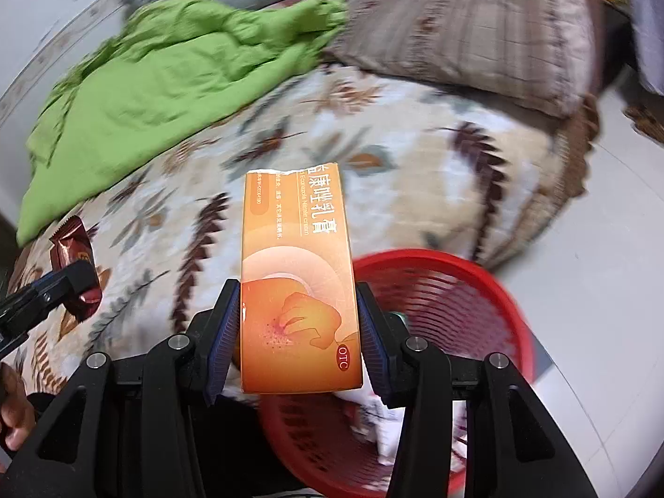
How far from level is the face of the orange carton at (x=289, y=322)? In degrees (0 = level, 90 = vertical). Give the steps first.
Normal (right, down, forward): x=0.06, y=-0.34, z=-0.94
Up: x=-0.27, y=-0.57, z=-0.77
Result: 25°
